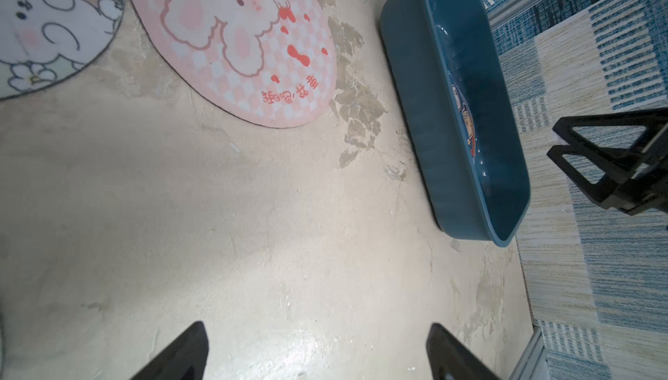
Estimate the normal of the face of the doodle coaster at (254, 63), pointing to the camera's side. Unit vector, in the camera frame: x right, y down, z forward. x=0.63, y=-0.18, z=-0.76
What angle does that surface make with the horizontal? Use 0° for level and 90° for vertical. 0°.
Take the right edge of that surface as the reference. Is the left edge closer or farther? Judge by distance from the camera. Closer.
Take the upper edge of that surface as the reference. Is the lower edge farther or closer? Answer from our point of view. Closer.
